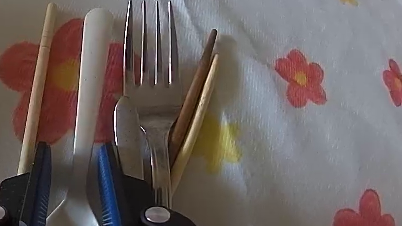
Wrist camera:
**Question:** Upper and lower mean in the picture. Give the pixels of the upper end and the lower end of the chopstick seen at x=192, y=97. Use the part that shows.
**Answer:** x=215, y=29 and x=165, y=165

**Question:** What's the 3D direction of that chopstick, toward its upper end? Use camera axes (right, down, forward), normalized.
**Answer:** [0.30, -0.85, 0.44]

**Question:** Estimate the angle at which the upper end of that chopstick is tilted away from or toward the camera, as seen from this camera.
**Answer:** Away by 30°.

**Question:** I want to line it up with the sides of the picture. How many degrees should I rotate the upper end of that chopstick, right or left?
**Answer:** Turn it left by 20°.

